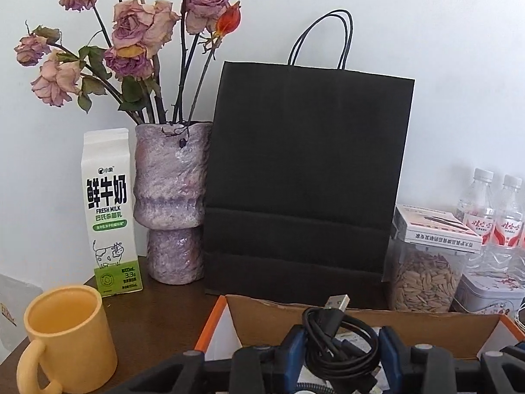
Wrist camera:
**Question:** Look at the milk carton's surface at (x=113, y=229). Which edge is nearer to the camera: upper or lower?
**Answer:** upper

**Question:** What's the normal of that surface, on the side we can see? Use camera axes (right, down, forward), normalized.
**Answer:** x=0.44, y=0.21, z=-0.87

